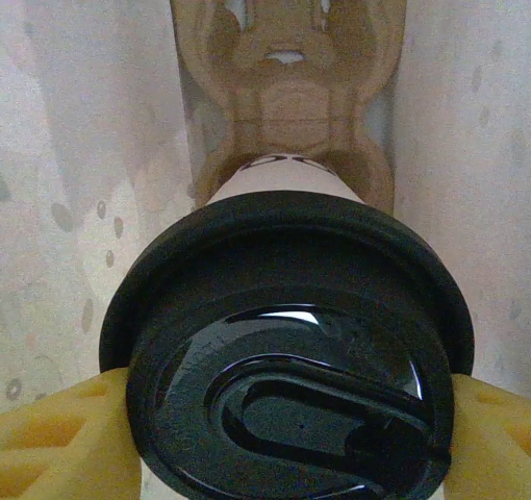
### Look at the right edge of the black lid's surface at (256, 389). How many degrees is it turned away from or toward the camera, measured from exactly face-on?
Toward by 4 deg.

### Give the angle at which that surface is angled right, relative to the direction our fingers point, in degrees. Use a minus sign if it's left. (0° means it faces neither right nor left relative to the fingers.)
2

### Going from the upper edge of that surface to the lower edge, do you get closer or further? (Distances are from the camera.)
Further.

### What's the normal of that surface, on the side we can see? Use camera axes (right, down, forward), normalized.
[-0.04, 0.39, -0.92]

